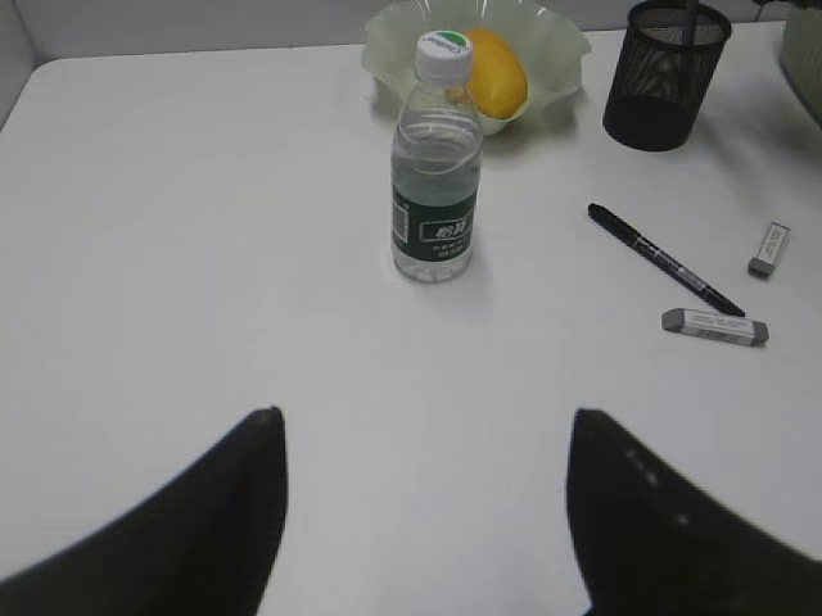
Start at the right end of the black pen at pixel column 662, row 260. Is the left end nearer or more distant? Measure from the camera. more distant
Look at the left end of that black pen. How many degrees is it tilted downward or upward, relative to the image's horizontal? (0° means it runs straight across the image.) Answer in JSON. {"direction": "up", "degrees": 36}
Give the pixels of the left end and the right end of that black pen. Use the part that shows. column 588, row 206 and column 742, row 318
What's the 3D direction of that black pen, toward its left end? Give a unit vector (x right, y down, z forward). [-0.61, -0.63, 0.48]
